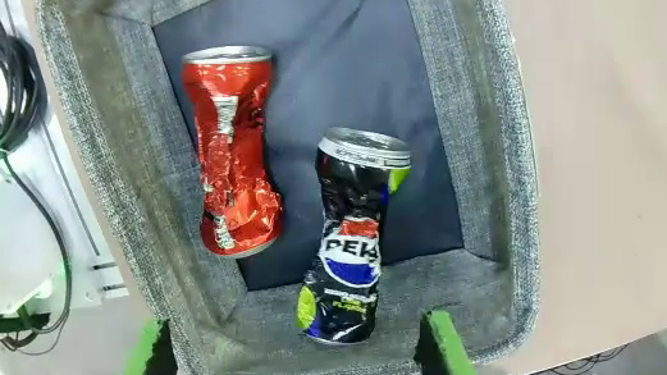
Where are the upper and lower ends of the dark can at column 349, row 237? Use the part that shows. column 366, row 131 and column 330, row 343
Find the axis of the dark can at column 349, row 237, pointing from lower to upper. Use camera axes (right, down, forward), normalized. (0.13, -0.93, -0.33)
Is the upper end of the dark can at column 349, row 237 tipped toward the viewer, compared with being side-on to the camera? yes
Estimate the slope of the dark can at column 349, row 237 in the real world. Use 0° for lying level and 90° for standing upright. 1 deg
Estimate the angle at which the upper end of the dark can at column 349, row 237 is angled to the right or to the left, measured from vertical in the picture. to the right by 10 deg
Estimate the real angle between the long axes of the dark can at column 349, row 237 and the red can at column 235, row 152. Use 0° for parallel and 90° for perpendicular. 10 deg
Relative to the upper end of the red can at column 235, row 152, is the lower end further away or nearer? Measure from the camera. further away
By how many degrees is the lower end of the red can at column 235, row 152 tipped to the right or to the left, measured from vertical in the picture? to the right by 6 deg
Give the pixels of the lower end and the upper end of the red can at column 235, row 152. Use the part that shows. column 246, row 256 and column 225, row 47
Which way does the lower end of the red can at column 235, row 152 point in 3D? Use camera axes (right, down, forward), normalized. (0.01, 0.91, 0.42)
